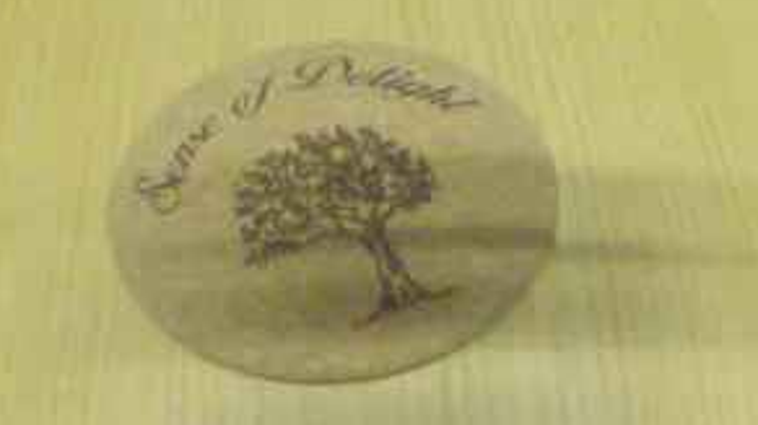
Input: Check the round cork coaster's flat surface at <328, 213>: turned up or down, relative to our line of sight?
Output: Up
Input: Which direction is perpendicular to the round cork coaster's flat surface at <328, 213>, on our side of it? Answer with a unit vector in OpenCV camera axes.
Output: (-0.03, -0.55, -0.84)
